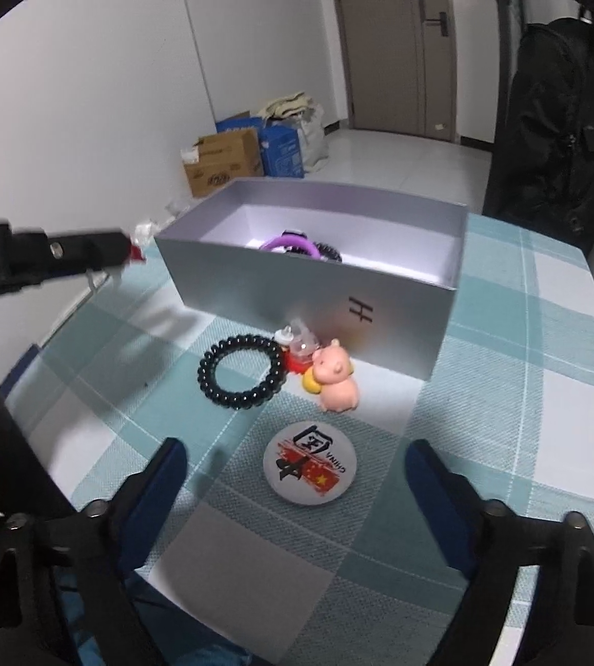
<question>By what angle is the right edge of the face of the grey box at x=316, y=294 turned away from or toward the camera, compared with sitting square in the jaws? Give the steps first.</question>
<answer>Normal (right, down, forward): x=-0.46, y=0.68, z=-0.57
Line between the fingertips: x=1.00, y=0.00, z=0.00
Result: 27 degrees toward the camera</answer>
